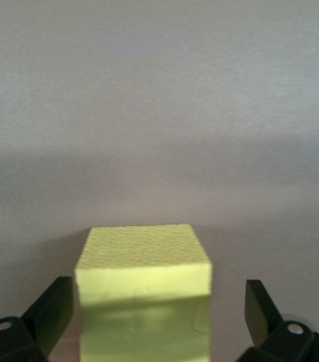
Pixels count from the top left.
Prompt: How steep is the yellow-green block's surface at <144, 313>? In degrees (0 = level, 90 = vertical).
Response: 1 deg.

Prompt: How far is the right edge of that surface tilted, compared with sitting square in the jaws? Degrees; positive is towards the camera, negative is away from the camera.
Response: -8

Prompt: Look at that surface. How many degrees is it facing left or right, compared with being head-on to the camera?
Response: Right by 3 deg.

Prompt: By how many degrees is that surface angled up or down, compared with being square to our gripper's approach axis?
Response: Down by 6 deg.

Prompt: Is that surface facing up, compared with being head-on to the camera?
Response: No.

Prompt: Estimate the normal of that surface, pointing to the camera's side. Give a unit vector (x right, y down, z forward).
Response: x=0.08, y=0.17, z=-0.98

